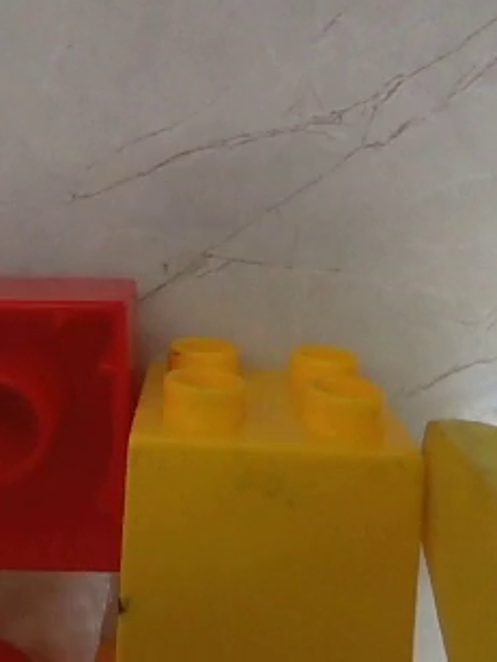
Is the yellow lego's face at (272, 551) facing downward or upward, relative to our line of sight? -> down
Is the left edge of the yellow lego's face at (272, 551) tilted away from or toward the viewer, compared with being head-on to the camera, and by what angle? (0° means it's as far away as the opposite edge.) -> toward by 5 degrees
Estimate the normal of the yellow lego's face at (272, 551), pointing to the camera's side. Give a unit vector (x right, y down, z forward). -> x=0.06, y=0.20, z=-0.98
